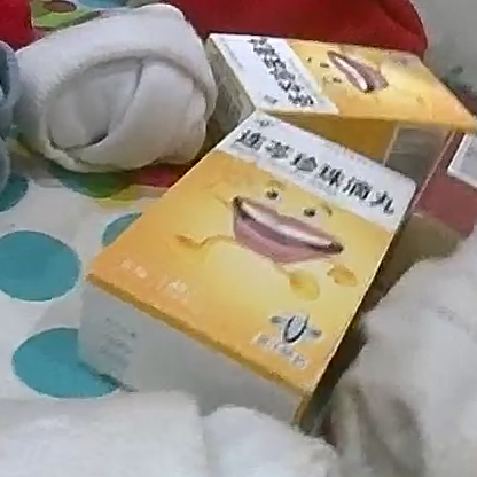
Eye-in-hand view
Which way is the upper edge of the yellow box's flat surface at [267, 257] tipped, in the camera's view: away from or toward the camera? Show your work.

Normal (right, down, forward): x=0.22, y=-0.74, z=-0.64
Result: Away

